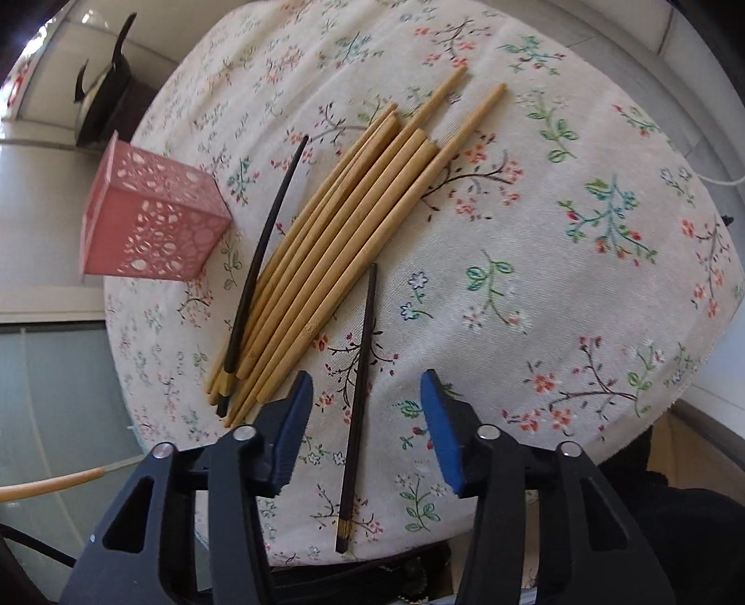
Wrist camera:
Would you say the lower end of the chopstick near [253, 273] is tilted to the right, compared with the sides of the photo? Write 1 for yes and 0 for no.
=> 0
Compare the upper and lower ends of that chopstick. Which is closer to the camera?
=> the upper end
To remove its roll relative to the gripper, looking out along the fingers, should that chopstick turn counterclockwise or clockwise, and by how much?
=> turn it counterclockwise by 20°
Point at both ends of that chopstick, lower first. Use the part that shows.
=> [221, 417] and [306, 135]
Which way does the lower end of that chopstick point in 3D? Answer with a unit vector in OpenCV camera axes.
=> [-0.34, 0.94, 0.10]
